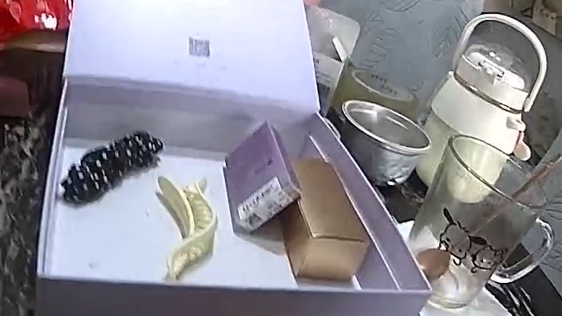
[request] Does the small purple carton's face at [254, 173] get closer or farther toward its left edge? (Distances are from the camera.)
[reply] farther
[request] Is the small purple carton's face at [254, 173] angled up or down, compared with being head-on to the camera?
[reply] up
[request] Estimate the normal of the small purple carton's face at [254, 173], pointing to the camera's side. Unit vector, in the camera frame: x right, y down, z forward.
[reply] x=-0.63, y=-0.58, z=-0.52
